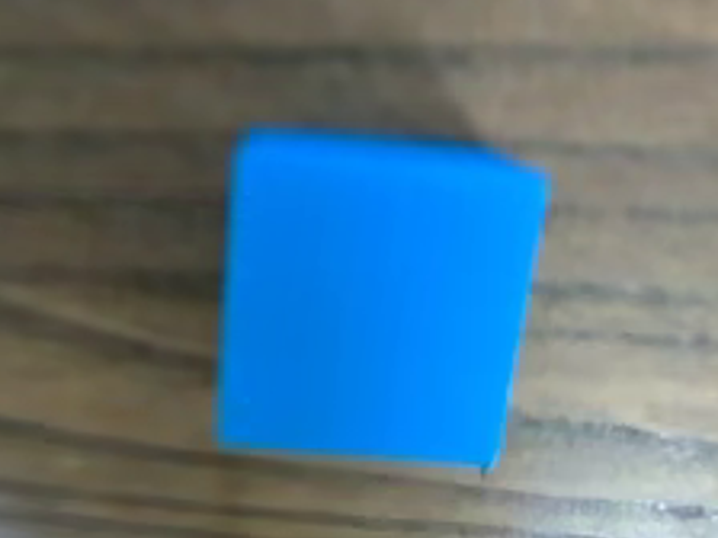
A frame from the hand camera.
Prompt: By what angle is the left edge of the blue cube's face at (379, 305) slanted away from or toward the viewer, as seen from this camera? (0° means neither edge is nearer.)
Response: 3 deg toward.

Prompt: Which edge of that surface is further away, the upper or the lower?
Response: Lower.

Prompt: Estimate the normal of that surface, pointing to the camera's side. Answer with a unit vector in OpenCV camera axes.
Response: x=0.04, y=0.12, z=-0.99

